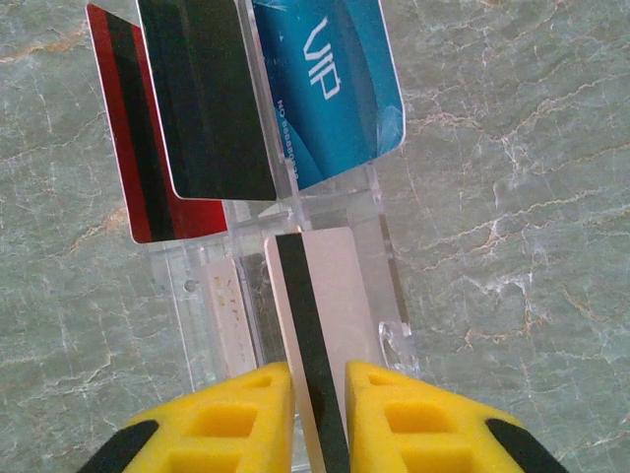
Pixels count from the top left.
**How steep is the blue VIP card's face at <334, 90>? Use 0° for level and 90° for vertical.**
43 degrees

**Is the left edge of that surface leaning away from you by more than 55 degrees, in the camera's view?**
Nope

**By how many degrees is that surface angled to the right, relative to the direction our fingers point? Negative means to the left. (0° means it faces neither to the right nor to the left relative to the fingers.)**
-43

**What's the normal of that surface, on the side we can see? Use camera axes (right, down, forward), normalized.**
x=-0.68, y=0.16, z=-0.71

